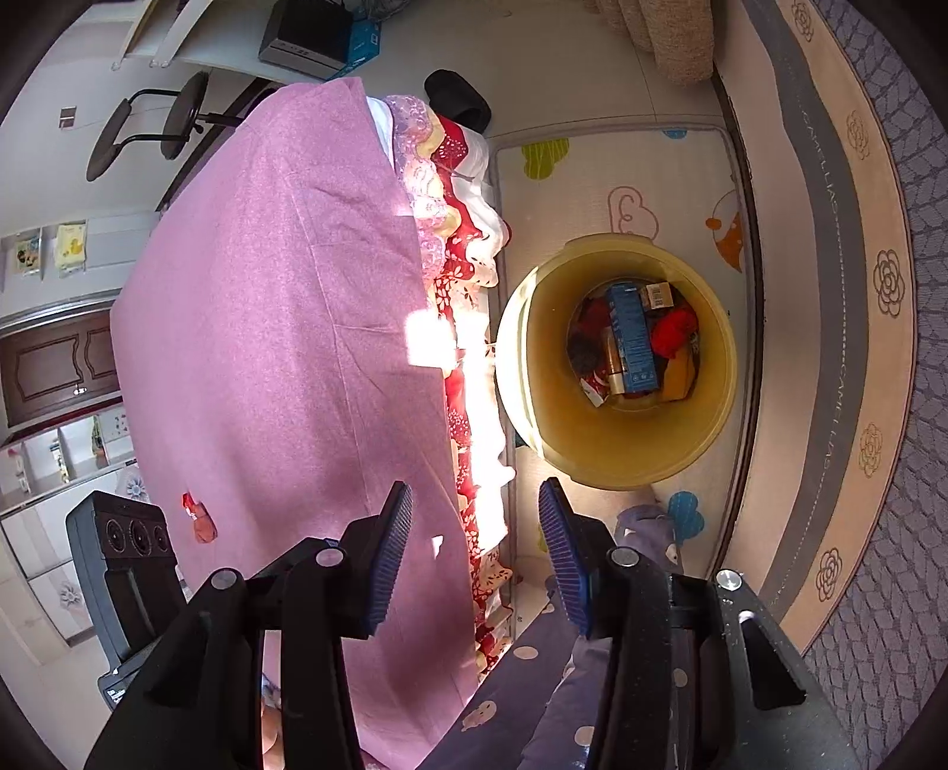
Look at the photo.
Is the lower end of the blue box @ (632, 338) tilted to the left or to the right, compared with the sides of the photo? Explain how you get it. Ends: lower (643, 394); upper (619, 281)
Result: to the right
